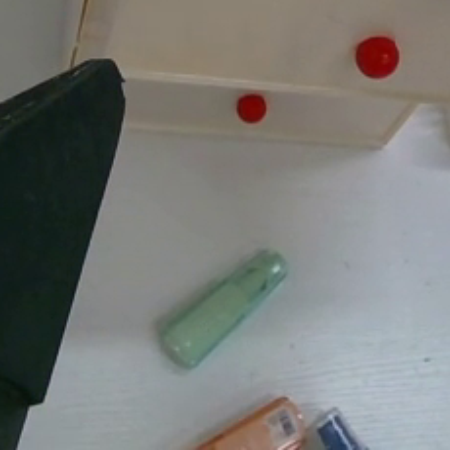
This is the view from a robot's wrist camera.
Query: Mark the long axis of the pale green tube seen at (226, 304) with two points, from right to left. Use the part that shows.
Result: (283, 258) and (167, 353)
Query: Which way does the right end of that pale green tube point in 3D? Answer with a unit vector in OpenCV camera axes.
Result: [0.72, -0.50, 0.49]
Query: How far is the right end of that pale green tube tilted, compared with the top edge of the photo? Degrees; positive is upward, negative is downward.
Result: 39
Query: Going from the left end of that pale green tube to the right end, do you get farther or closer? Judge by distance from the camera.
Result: Farther.
